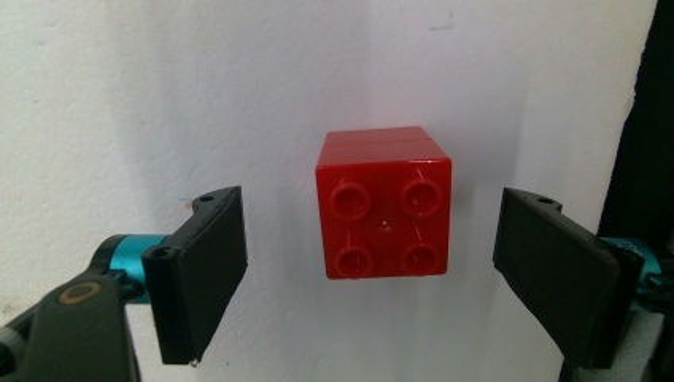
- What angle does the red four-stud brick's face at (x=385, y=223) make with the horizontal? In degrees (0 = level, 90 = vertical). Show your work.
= Normal (right, down, forward): x=-0.04, y=0.35, z=-0.93
Up: x=-0.06, y=0.35, z=-0.94
Result: 1 degree.
